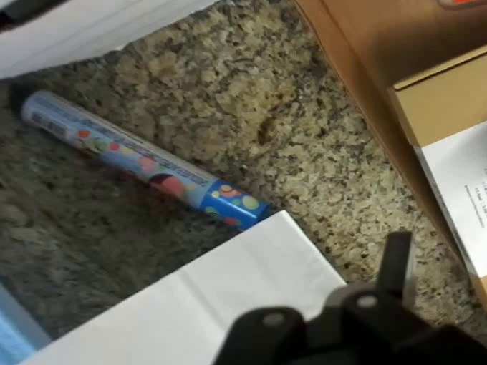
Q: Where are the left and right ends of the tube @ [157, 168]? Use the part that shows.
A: [24, 97] and [264, 225]
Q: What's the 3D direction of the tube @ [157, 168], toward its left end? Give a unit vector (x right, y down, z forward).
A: x=-0.84, y=-0.49, z=0.23
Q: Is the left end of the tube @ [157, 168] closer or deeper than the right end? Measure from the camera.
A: deeper
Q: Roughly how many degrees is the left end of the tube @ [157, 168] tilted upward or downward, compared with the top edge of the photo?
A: 28° up
